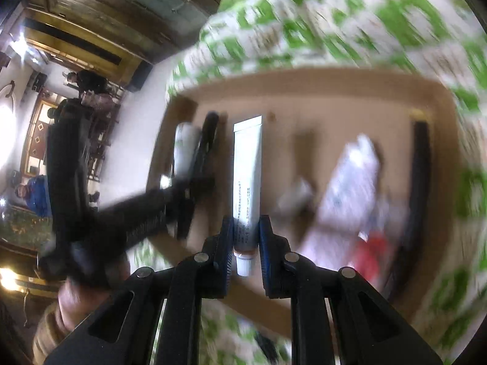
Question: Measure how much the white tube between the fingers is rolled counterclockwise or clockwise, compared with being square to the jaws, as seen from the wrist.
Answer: 0 degrees

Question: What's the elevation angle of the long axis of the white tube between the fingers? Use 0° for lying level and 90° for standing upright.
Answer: 4 degrees

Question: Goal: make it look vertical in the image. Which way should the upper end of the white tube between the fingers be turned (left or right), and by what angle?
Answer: turn it 1 degree left

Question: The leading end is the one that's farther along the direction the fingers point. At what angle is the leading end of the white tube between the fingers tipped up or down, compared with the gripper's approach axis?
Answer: 68 degrees up

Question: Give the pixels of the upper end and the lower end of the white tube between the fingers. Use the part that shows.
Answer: (246, 115) and (245, 276)

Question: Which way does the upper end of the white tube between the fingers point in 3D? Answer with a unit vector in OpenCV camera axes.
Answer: [0.01, -1.00, 0.08]

